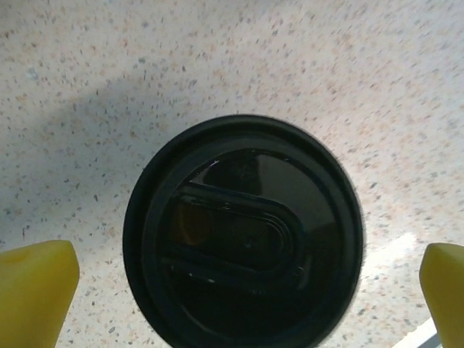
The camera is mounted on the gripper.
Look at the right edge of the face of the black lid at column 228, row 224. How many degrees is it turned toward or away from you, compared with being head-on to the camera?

Toward by 5°.

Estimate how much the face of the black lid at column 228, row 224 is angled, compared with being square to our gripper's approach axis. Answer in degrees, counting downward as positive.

-31

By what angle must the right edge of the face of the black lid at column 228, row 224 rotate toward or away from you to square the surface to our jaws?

Turn it away from me by 1°.

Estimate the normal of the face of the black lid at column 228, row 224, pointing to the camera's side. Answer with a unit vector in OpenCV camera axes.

(-0.07, 0.06, -1.00)

